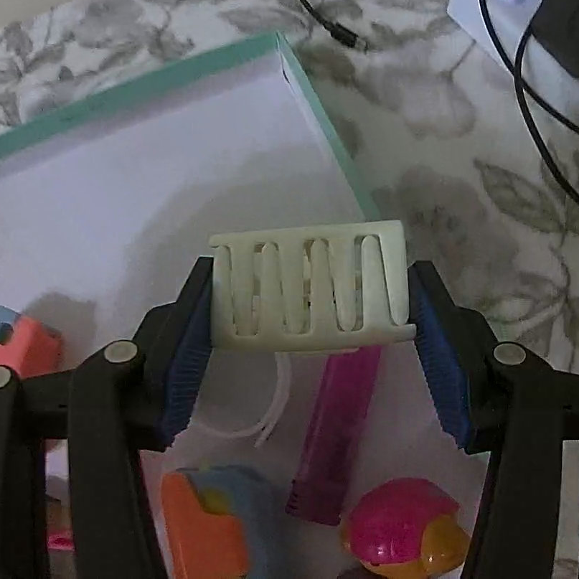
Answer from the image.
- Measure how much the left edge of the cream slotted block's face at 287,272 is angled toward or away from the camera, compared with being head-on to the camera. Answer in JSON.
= {"direction": "away", "degrees": 14}
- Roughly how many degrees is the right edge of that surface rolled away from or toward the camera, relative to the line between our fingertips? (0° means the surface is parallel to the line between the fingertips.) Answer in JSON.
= {"direction": "toward", "degrees": 11}
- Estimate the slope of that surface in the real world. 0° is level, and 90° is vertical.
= 11 deg
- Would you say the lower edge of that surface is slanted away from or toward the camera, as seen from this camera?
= toward
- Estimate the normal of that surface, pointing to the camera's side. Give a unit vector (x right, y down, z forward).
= [-0.23, -0.15, -0.96]
